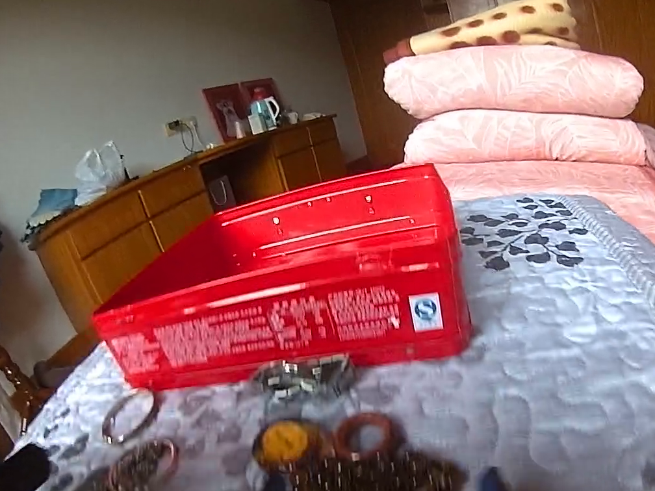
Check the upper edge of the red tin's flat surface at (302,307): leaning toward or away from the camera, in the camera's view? toward
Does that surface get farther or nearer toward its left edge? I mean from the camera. farther
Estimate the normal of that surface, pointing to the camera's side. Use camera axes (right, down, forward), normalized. [-0.19, 0.34, -0.92]
